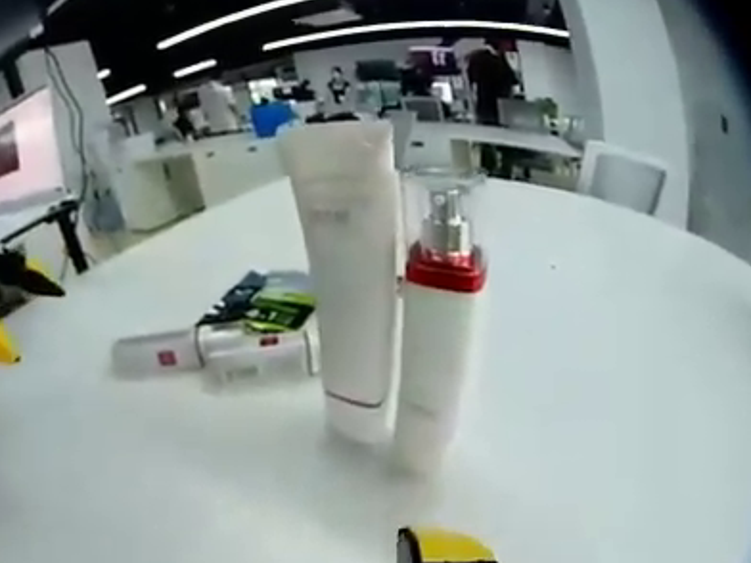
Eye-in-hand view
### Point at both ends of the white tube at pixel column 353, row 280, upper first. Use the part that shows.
column 329, row 122 and column 356, row 441

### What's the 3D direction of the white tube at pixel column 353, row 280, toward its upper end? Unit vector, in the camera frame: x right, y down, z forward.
(-0.04, -0.94, -0.35)

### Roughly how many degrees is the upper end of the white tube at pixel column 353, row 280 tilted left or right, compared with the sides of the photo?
Left by 5 degrees

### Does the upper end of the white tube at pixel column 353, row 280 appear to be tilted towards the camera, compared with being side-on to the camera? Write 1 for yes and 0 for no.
1

